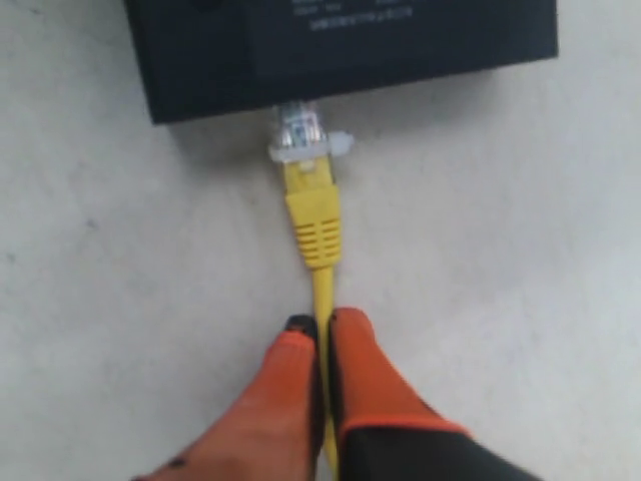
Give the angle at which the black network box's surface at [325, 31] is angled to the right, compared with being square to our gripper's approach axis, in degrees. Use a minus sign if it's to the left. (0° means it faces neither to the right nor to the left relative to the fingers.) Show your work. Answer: Normal (right, down, forward): (0.20, 0.27, -0.94)
Fingers: (-0.01, -0.39, 0.92)
Result: 11
